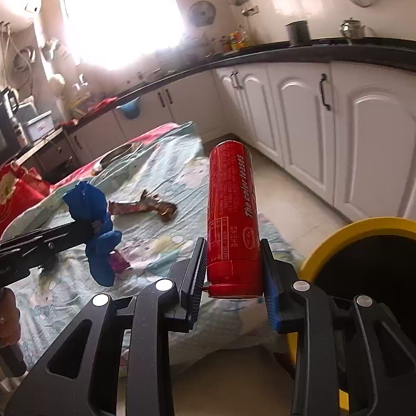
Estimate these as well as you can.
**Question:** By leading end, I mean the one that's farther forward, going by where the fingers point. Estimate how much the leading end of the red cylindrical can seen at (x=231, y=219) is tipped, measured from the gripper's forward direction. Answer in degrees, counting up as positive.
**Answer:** 44

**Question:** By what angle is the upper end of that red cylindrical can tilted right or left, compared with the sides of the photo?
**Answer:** Left by 2°

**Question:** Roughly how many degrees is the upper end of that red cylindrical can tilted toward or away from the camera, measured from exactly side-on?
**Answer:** Away by 28°

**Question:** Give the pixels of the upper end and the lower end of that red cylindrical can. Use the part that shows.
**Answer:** (x=229, y=141) and (x=234, y=298)

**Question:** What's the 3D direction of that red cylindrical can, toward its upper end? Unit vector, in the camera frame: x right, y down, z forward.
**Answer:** (0.03, -0.89, 0.46)

